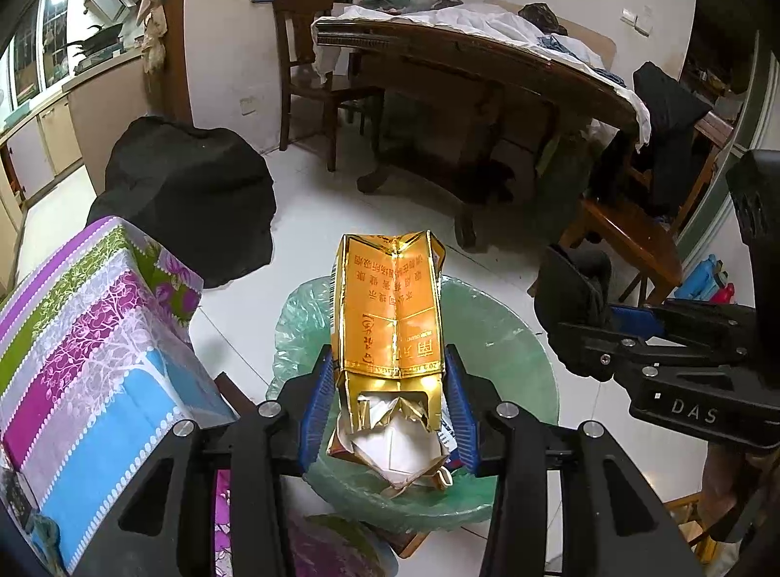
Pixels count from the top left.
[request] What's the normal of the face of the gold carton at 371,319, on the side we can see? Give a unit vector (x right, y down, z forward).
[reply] x=0.36, y=-0.35, z=-0.87
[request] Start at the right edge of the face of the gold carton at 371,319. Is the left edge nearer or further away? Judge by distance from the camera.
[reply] Nearer.
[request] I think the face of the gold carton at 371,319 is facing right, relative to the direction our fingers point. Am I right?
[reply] Yep.
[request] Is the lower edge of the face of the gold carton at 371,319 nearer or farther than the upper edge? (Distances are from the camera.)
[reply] Nearer.
